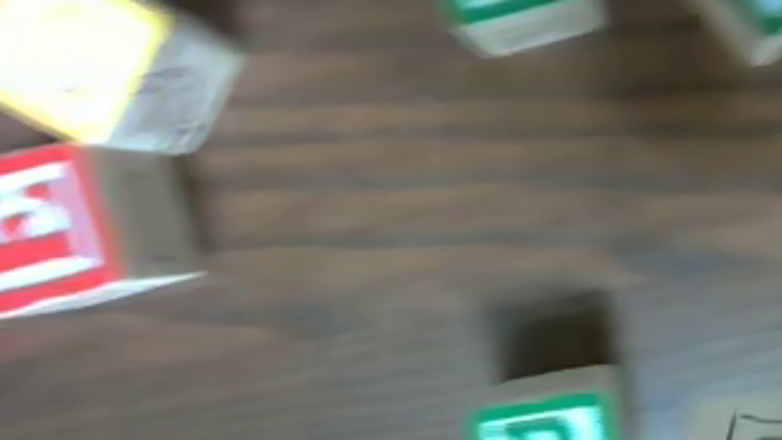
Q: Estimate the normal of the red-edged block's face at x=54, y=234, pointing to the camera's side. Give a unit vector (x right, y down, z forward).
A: (-0.33, 0.02, -0.94)
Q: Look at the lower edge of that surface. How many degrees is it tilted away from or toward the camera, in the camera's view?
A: away by 3 degrees
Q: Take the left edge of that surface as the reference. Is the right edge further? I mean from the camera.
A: no
